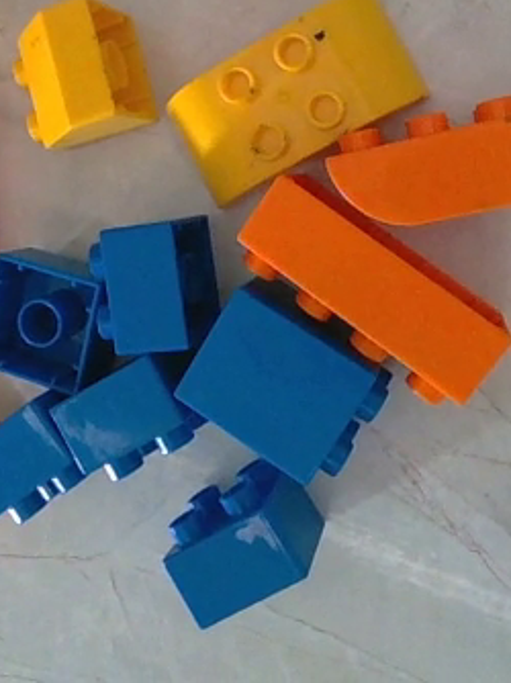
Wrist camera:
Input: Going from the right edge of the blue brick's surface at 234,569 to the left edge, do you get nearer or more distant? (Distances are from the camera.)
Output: more distant
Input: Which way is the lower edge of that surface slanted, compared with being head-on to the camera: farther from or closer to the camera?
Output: farther
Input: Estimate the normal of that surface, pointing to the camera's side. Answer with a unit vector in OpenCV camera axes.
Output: (-0.21, 0.22, -0.95)
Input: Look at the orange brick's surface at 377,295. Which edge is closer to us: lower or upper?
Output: upper
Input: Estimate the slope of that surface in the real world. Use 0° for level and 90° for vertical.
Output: 1°
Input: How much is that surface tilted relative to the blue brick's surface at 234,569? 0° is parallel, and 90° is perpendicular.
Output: 1°
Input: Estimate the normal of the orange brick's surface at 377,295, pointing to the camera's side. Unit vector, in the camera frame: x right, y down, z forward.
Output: (-0.22, 0.21, -0.95)
